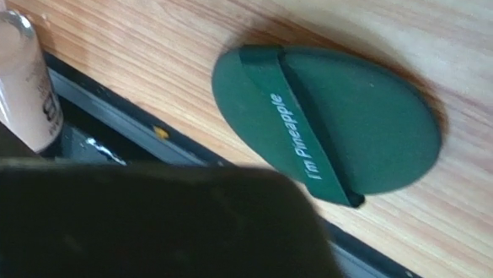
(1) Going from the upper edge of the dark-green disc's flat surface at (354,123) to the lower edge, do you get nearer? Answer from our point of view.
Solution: No
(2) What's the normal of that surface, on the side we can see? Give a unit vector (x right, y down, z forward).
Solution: [-0.20, 0.70, -0.69]
